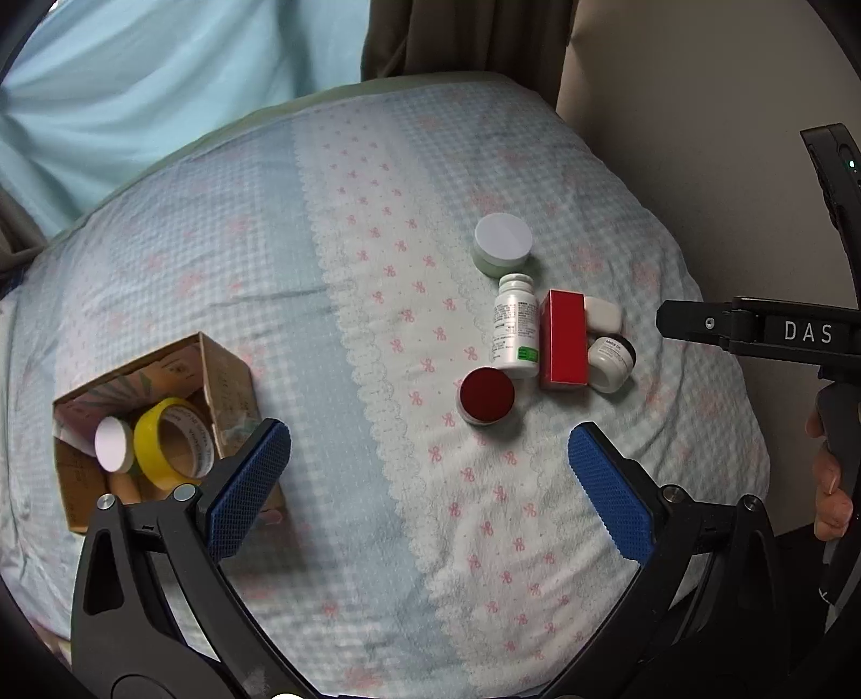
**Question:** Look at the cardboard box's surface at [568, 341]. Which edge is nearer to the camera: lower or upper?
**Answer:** Lower

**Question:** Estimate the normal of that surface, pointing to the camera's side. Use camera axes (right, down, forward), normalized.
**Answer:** (0.00, -0.29, -0.96)

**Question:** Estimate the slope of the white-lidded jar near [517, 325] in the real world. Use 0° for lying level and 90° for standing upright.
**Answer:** 1 deg

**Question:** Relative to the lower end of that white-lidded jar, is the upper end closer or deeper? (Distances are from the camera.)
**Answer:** Deeper

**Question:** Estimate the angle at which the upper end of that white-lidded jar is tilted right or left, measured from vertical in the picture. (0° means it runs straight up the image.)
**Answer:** 2 deg right

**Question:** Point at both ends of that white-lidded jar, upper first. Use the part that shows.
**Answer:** [518, 273] and [514, 378]

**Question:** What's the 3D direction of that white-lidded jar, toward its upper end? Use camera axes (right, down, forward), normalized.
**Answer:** (0.13, -0.94, 0.31)

